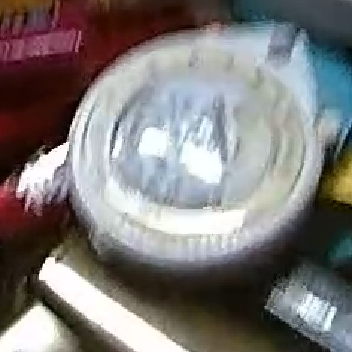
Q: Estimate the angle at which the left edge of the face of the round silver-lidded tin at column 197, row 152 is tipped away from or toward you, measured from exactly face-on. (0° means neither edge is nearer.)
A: Away from me by 5 degrees.
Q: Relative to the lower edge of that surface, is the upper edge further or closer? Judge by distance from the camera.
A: Further.
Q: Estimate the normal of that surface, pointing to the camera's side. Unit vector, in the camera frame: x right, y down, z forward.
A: [-0.09, -0.41, -0.91]
